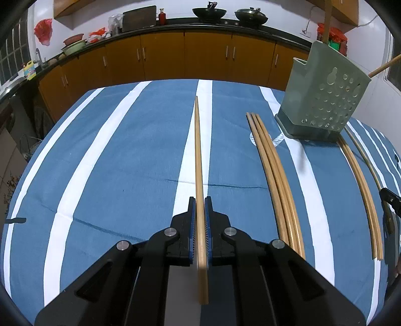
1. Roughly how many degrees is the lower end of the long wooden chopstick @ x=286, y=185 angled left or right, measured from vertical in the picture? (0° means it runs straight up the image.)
17 deg right
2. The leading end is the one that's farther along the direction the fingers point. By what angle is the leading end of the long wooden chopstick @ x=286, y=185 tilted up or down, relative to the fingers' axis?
35 deg up
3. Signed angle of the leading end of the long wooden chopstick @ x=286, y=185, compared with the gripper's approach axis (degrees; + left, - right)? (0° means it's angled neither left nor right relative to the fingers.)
0
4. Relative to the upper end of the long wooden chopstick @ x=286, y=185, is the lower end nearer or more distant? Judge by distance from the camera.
Nearer
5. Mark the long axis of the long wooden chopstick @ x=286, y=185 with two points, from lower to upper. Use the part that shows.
x=302, y=259 and x=256, y=114
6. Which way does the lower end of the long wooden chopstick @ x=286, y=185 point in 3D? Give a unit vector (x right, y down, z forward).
(0.00, 0.77, -0.63)
